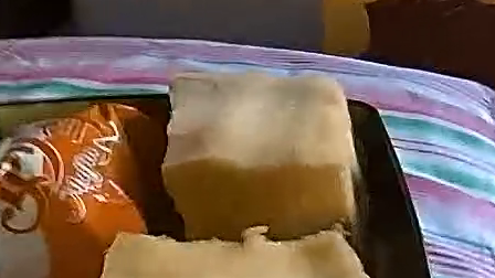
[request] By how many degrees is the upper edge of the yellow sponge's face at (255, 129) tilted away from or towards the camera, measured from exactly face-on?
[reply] 62° away
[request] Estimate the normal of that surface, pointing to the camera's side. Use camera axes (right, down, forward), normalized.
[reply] (-0.07, -0.88, -0.48)
